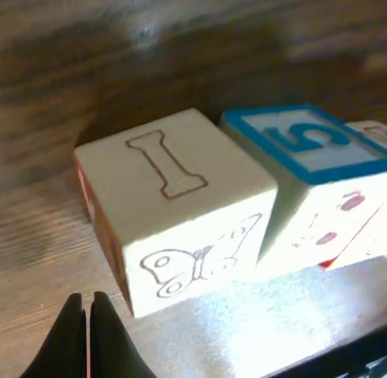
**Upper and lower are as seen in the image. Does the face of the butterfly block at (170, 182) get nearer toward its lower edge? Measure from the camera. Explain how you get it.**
Normal (right, down, forward): (0.07, -0.67, -0.74)
Result: yes

